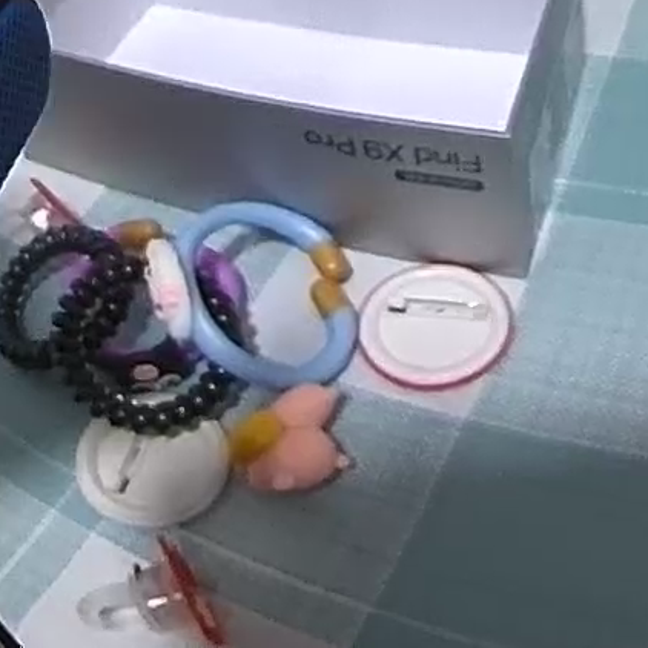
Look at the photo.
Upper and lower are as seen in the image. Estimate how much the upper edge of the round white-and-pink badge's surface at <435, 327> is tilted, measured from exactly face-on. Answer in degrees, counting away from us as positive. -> 30
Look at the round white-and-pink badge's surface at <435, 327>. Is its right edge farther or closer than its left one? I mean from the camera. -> Closer
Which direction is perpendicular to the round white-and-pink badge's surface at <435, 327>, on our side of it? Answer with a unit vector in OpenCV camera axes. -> [-0.22, -0.50, -0.84]
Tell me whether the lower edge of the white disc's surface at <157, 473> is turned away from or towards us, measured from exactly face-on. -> Towards us
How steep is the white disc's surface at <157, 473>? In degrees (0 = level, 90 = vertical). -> 1°
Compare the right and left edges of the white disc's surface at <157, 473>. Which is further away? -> The left edge
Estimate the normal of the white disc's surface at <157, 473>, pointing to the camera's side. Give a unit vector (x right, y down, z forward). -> [-0.19, -0.52, -0.84]
